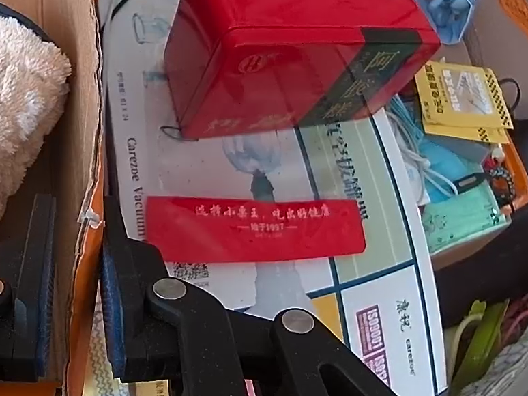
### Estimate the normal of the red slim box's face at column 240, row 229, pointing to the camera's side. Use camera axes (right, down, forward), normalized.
(0.44, -0.32, -0.84)

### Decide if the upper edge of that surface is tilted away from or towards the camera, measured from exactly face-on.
away from the camera

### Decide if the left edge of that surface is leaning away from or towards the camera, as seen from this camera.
towards the camera

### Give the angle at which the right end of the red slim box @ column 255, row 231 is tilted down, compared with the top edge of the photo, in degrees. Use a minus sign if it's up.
1

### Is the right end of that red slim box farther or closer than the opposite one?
farther

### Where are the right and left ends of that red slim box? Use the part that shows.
column 366, row 229 and column 143, row 227

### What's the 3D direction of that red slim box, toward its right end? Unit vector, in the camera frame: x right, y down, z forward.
(0.89, 0.05, 0.45)

